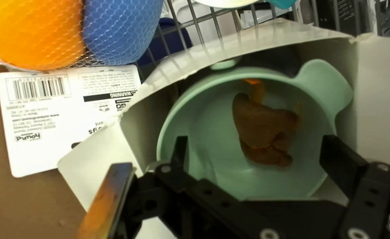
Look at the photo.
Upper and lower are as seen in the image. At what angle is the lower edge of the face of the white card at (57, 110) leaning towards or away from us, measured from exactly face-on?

17° towards us

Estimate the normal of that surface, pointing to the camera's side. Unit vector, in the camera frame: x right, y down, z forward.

x=0.41, y=-0.26, z=-0.87

